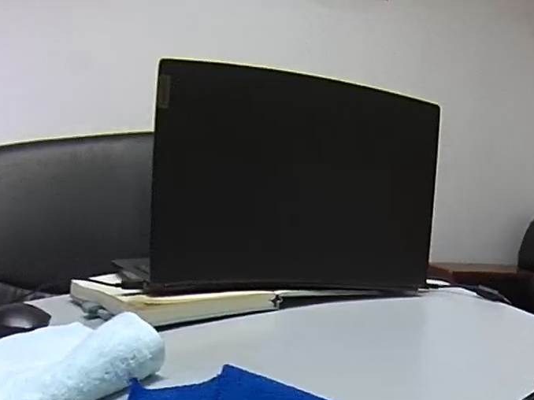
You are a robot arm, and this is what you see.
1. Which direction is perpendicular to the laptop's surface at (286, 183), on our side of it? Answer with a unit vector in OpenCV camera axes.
(0.42, 0.00, -0.91)
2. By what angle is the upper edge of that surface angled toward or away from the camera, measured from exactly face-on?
1 deg away
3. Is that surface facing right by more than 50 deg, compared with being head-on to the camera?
no
